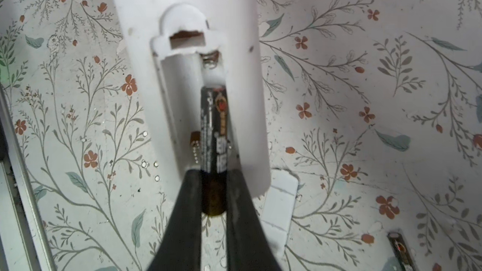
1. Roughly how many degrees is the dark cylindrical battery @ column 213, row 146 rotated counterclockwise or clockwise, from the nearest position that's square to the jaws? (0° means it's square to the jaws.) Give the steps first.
Ends: upper column 213, row 86; lower column 214, row 215
Axis, lower to upper (right, down, forward): x=0.00, y=-0.95, z=-0.32
Fingers: x=-0.09, y=-0.72, z=0.69
Result: 1 deg counterclockwise.
